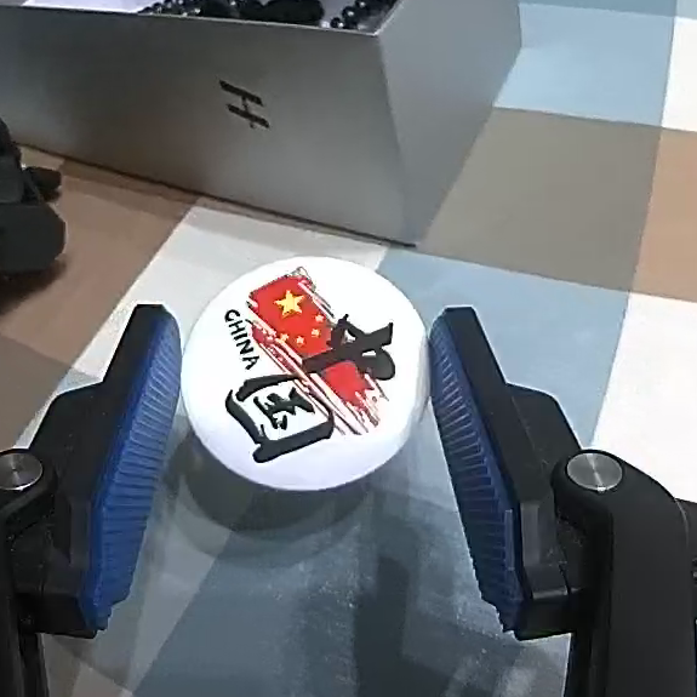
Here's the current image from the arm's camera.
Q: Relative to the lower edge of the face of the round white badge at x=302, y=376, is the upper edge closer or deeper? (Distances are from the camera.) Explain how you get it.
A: Normal (right, down, forward): x=-0.02, y=-0.32, z=-0.95
Result: Deeper
